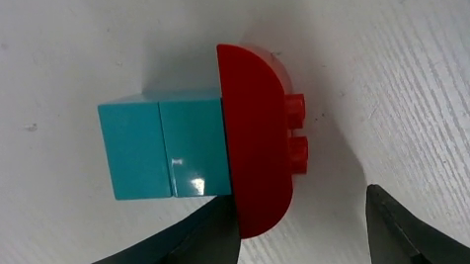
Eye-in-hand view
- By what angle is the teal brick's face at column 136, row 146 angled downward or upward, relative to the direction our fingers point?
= 37 deg up
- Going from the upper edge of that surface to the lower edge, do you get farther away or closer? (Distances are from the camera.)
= Farther away
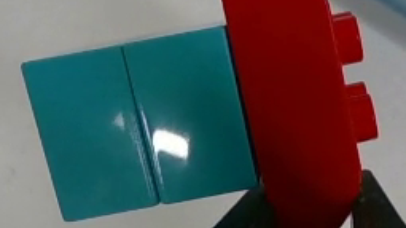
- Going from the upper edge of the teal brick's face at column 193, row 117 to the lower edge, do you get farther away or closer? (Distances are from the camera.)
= Farther away
